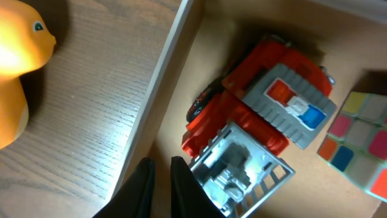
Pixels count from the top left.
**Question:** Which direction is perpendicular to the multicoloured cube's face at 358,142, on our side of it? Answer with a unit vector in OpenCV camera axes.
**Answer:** x=-0.92, y=-0.40, z=-0.05

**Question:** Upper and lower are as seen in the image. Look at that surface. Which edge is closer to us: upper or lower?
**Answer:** lower

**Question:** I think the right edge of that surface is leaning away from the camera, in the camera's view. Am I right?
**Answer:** no

